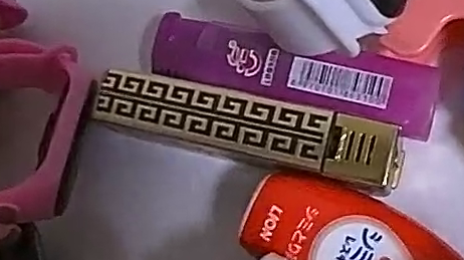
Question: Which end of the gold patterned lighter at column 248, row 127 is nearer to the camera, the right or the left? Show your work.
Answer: Ends: right column 402, row 163; left column 95, row 90
Axis, left to right (right, down, forward): (0.91, 0.22, -0.35)
Result: right

